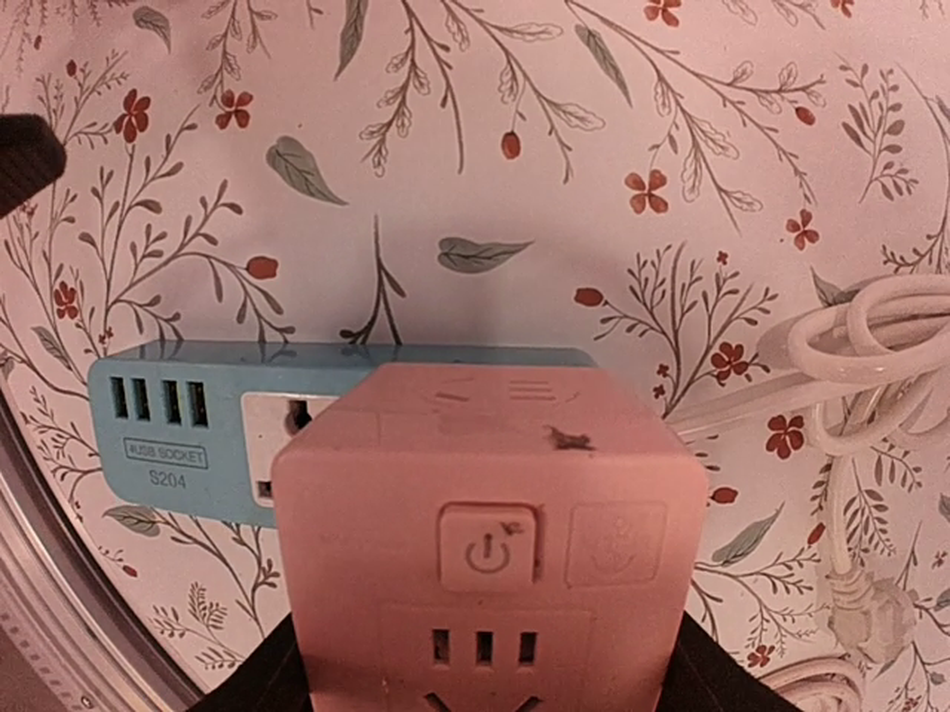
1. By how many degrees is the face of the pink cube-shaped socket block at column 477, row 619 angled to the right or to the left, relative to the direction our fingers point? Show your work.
Normal (right, down, forward): x=-0.04, y=0.16, z=-0.99
Fingers: x=0.00, y=-0.42, z=0.91
Result: 2° left
